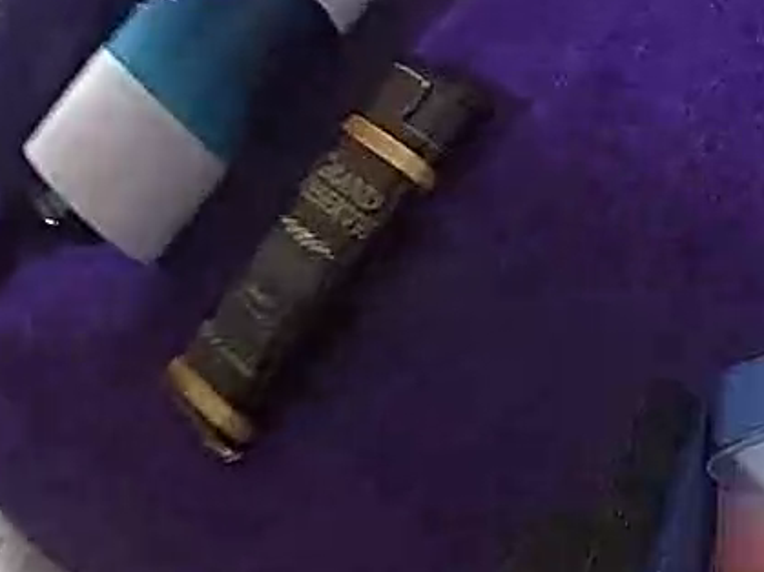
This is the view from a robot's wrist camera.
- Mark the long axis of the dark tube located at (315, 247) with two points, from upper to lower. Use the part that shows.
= (455, 69) and (186, 432)
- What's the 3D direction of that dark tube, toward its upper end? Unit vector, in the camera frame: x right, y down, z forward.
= x=0.61, y=-0.79, z=0.03
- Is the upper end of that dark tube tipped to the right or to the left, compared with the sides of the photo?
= to the right
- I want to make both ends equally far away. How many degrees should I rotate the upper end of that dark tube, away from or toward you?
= turn it toward me by 1°
